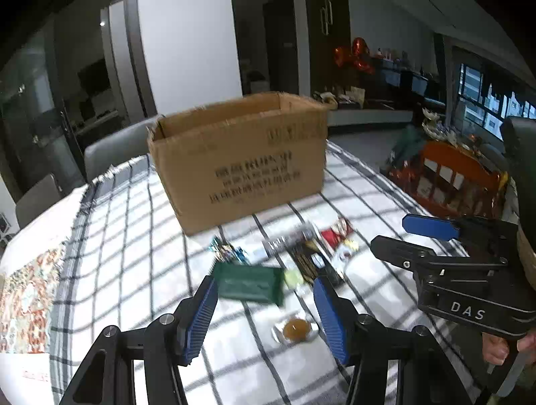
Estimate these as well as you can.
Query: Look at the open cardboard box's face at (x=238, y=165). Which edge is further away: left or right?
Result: Right
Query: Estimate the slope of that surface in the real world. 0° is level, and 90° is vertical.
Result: 89 deg
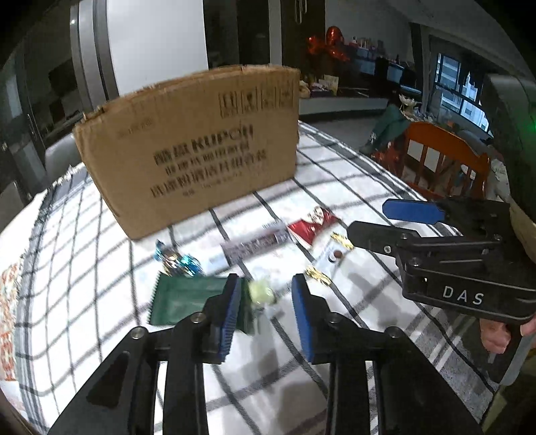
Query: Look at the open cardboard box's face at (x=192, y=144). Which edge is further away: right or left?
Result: Right
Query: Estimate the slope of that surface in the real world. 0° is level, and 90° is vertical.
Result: 89 deg
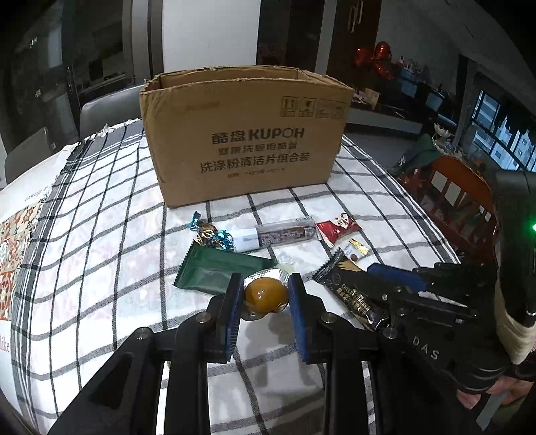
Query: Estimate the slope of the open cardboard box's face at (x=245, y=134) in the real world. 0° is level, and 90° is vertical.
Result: 89 deg
